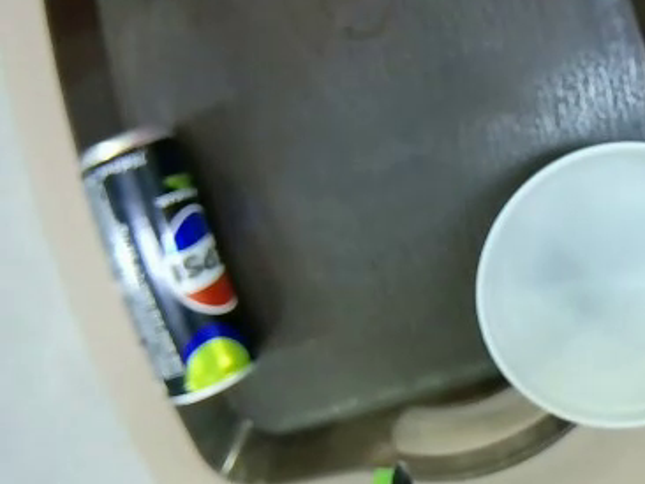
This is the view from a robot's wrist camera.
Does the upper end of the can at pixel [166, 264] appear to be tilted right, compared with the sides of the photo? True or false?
False.
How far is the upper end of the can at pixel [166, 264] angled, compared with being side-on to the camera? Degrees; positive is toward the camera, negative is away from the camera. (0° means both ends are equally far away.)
2
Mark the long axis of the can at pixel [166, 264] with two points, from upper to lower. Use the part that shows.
[121, 133] and [221, 390]
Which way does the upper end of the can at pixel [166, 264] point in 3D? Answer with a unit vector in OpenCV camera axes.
(-0.36, -0.93, -0.09)
